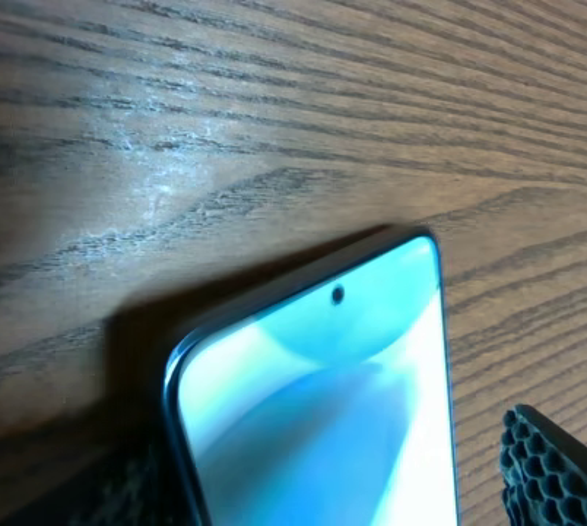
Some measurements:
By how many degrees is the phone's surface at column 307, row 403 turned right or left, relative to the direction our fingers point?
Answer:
Right by 42 degrees
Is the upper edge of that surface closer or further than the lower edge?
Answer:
Closer
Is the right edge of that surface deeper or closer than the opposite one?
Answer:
Deeper
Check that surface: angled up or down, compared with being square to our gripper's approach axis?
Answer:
Up
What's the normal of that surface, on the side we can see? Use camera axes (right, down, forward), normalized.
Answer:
[0.57, 0.07, -0.82]
